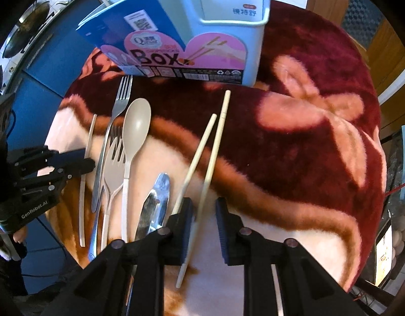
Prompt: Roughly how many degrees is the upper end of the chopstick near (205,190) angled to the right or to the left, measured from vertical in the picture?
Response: 14° right

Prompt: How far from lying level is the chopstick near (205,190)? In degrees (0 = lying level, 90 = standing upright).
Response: 1°

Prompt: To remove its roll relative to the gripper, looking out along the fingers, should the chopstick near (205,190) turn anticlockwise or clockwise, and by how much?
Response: turn it 15° anticlockwise

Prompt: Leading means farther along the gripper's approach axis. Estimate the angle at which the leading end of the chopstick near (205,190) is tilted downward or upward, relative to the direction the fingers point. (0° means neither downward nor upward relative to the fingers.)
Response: 68° up

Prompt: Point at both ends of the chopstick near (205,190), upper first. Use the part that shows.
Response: (229,90) and (178,288)

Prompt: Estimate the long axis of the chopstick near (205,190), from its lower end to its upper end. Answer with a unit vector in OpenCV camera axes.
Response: x=0.24, y=-0.96, z=0.15

